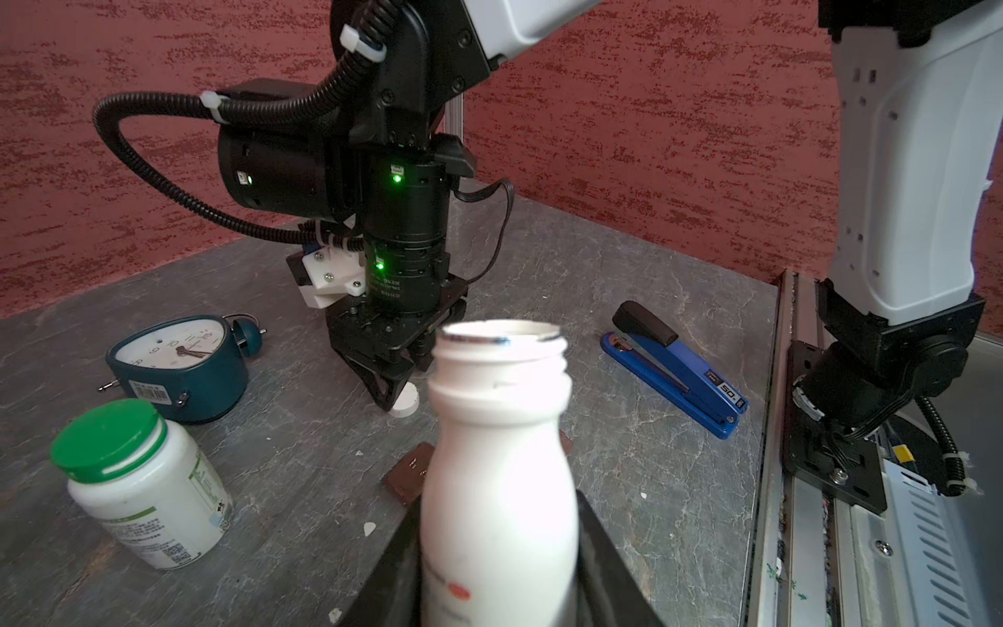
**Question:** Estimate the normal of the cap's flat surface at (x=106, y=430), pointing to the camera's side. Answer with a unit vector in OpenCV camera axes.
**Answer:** x=0.09, y=-0.77, z=-0.63

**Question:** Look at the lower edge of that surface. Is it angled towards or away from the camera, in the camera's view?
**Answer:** Towards.

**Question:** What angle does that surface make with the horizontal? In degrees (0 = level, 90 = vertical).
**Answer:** 1°.

